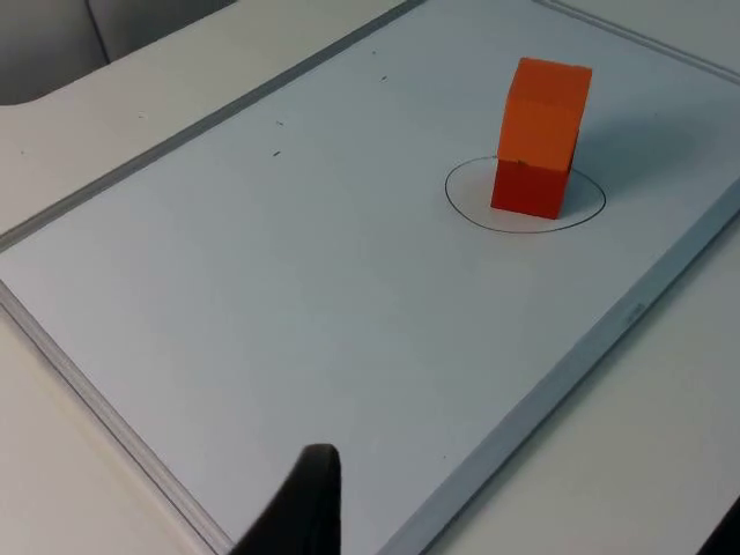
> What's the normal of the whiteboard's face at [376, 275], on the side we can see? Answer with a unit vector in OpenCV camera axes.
(-0.06, -0.65, -0.76)
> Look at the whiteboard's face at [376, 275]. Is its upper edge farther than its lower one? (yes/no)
Yes.
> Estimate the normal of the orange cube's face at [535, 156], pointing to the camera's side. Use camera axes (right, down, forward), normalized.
(-0.32, 0.73, -0.61)
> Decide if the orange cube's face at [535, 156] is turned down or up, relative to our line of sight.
Down.
